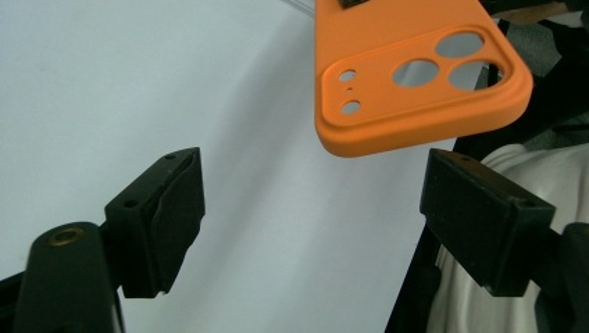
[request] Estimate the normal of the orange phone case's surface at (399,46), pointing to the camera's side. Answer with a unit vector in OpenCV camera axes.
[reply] x=-0.35, y=-0.57, z=-0.74
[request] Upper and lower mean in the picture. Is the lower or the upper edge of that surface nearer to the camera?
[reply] Lower.
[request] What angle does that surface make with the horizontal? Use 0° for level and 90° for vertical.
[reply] 38 degrees.
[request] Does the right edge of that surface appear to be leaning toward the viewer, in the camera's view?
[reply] Yep.
